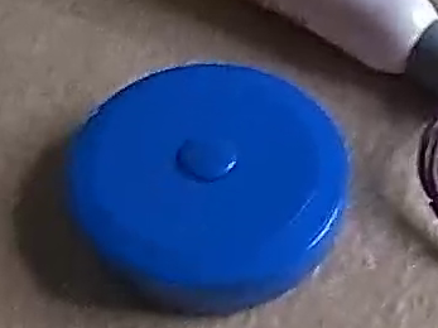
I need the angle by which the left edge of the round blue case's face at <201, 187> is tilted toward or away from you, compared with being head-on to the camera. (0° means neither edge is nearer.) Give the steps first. Normal (right, down, forward): (-0.04, -0.55, -0.83)
Result: 4° away from me
